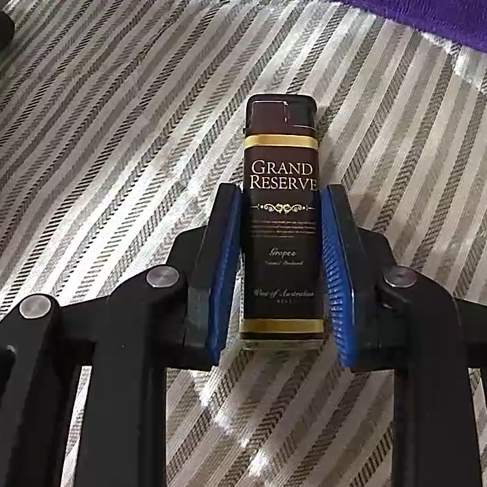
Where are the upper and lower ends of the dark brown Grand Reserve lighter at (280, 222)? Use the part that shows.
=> (276, 94) and (284, 349)
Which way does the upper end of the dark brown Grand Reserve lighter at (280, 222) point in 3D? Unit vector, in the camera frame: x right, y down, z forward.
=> (0.00, -0.98, 0.21)
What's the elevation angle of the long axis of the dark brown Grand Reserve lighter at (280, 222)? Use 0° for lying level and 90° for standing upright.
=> 2 deg
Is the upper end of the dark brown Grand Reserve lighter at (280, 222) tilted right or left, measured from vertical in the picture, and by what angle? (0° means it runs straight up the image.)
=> left by 2 deg
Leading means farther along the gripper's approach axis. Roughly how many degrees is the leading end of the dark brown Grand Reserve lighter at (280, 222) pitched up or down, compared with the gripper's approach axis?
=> up by 42 deg
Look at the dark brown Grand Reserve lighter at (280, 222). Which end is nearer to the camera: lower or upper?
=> lower
